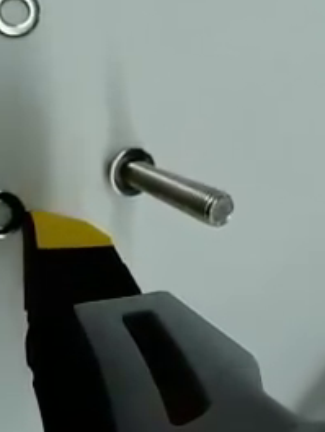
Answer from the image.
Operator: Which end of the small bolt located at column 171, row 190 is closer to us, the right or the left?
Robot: Right.
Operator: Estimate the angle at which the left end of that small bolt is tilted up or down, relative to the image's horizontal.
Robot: 20 deg up.
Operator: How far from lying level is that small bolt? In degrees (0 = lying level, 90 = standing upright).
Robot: 88 deg.
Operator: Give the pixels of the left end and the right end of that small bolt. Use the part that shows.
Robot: column 109, row 167 and column 233, row 211
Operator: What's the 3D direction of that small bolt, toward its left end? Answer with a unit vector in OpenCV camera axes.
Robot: x=-0.53, y=-0.28, z=0.80
